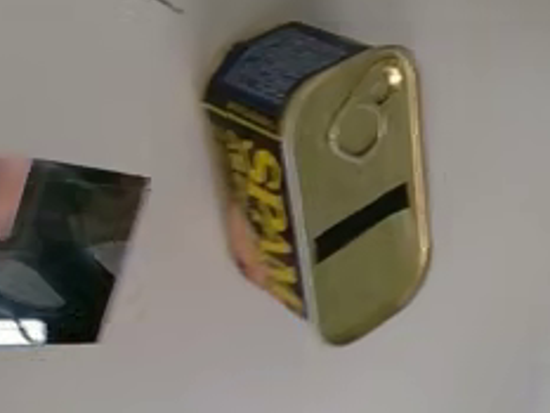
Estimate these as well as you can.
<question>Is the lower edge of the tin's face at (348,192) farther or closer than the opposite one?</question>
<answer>Farther.</answer>
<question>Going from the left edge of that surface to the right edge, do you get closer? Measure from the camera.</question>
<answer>Nope.</answer>
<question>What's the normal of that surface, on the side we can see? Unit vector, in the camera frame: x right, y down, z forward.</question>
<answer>(0.59, 0.38, -0.71)</answer>
